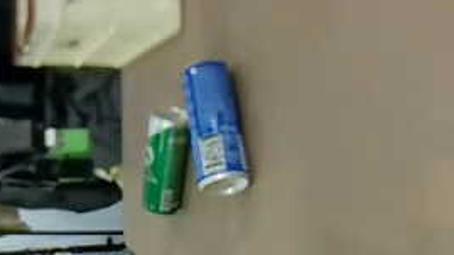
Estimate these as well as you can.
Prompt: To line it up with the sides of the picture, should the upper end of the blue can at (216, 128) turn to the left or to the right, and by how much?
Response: Turn it right by 9°.

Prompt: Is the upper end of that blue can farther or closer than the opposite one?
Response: Farther.

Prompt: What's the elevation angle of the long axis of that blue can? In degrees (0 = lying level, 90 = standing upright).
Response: 0°.

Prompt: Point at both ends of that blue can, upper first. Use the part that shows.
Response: (205, 61) and (226, 194)

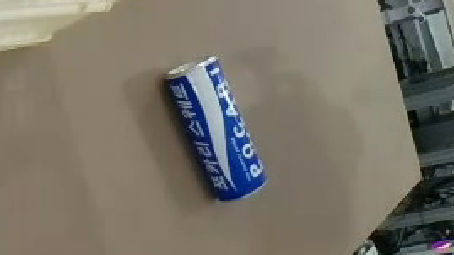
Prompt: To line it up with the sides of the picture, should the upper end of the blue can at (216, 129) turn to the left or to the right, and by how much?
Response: Turn it right by 21°.

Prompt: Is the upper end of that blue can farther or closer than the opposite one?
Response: Closer.

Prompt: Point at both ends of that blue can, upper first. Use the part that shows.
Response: (190, 61) and (243, 197)

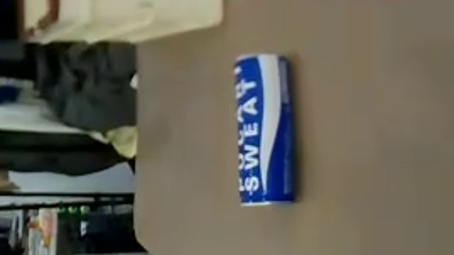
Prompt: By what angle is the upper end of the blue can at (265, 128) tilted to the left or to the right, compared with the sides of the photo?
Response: Left by 3°.

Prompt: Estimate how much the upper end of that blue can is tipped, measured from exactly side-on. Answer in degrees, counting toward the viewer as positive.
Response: -5

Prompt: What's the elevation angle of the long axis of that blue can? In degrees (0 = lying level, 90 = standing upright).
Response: 1°.

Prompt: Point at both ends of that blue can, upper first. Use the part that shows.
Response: (260, 55) and (267, 202)

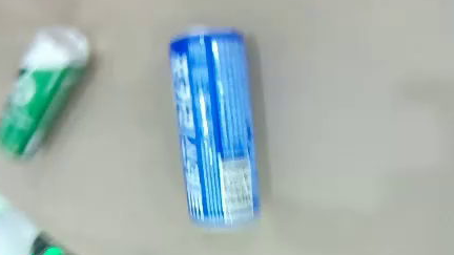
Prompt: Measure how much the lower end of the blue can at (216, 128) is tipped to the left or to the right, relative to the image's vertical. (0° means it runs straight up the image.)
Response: Right by 6°.

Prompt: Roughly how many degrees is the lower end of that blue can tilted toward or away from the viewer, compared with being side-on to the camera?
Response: Away by 6°.

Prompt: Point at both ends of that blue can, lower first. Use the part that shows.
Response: (225, 226) and (206, 30)

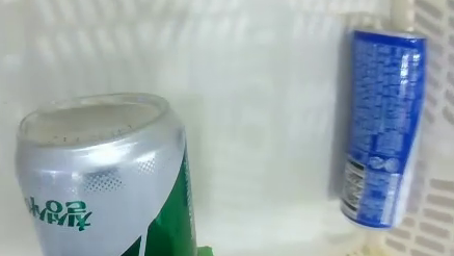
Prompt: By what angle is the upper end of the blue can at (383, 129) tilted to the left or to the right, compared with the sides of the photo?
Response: Right by 7°.

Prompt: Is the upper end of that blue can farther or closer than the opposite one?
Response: Closer.

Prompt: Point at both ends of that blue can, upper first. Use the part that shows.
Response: (389, 31) and (365, 226)

